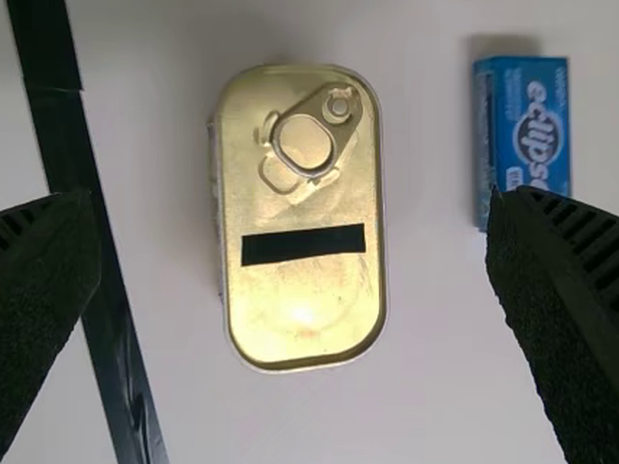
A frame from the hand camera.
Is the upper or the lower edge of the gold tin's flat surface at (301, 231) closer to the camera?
upper
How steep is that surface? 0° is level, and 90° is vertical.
2°
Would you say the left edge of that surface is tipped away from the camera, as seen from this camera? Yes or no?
no
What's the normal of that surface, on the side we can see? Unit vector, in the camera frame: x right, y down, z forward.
(0.20, 0.15, -0.97)
